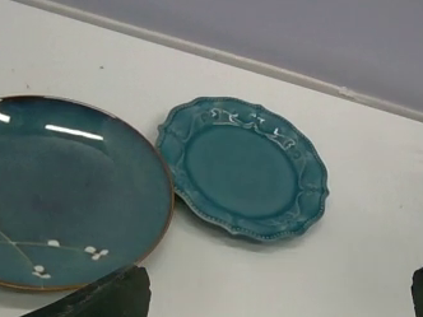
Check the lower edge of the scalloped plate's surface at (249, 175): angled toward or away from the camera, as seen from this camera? Toward the camera.
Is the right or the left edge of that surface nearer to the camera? The left edge.
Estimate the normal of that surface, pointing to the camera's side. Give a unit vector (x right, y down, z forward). (0.27, -0.64, -0.72)
